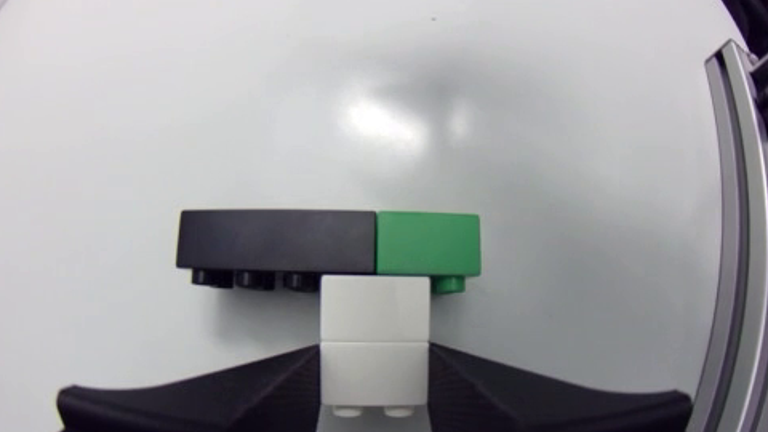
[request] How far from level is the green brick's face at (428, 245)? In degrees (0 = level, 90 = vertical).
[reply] 4°.
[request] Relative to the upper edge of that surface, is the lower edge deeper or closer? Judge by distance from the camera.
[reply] Closer.
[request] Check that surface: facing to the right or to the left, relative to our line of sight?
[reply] Right.
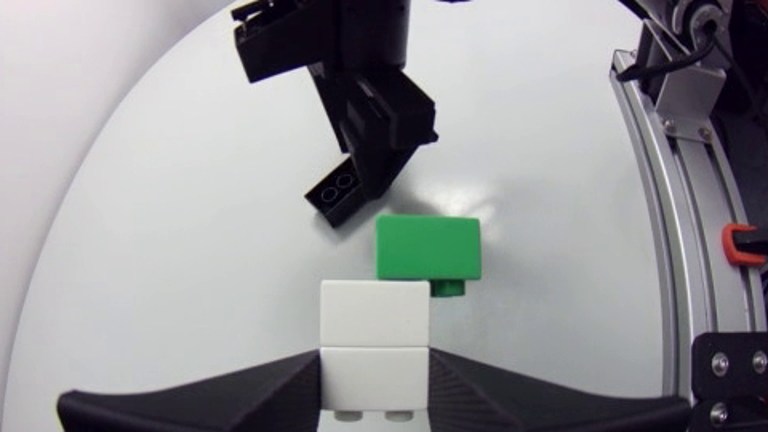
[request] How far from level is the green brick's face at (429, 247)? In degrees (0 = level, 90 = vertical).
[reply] 19°.
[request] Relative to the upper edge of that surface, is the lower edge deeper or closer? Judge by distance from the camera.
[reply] Closer.
